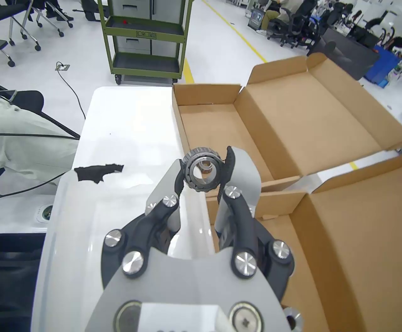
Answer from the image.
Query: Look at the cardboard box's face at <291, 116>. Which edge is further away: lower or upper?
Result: The upper edge
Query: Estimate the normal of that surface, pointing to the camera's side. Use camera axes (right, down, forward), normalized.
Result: (-0.15, -0.43, -0.89)
